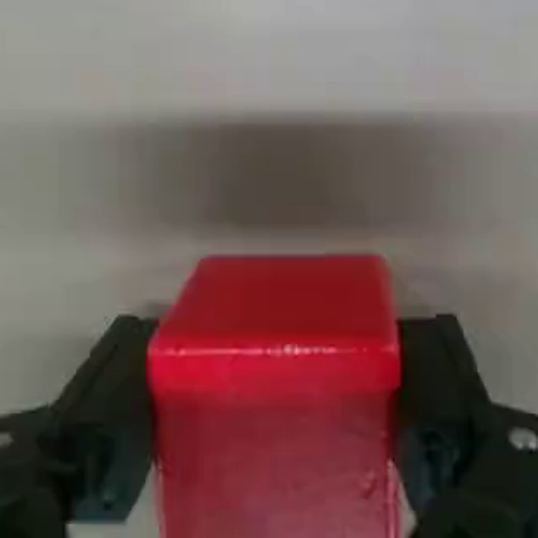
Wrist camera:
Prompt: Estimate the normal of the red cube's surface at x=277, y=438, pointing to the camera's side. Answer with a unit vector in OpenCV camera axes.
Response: (-0.08, 0.32, -0.94)

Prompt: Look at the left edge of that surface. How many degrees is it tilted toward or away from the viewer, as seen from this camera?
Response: Away by 4°

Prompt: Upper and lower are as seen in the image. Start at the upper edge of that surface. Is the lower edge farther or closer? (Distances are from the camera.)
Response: Farther

